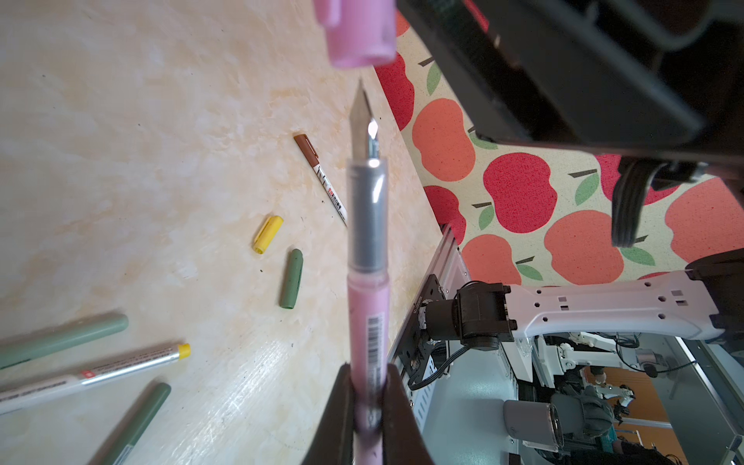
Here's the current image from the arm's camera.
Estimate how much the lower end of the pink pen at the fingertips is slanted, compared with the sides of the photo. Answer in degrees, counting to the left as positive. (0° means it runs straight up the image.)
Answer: -1
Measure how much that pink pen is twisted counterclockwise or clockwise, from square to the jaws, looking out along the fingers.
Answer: CCW by 1 deg
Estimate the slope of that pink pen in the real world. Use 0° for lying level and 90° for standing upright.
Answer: 25 deg
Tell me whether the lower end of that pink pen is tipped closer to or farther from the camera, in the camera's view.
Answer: farther
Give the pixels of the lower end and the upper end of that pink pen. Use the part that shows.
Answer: x=370, y=464 and x=364, y=81
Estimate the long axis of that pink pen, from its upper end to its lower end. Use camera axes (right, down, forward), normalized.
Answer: [0.01, 0.93, 0.36]
